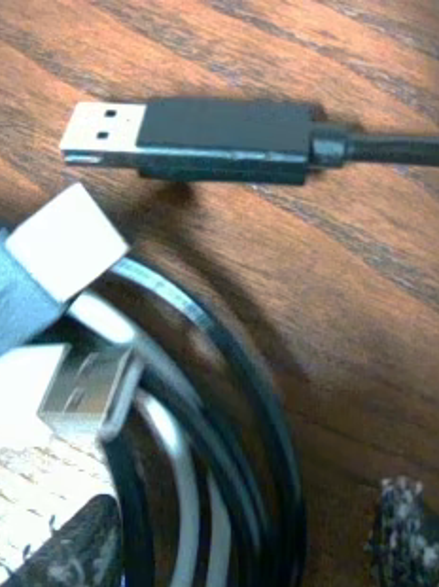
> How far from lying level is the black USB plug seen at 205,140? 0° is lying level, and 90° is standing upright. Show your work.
Ends: right 345,147; left 61,133
Axis, left to right (right, down, forward): x=0.99, y=0.08, z=-0.13
Up: x=-0.17, y=-0.17, z=-0.97
Result: 3 deg
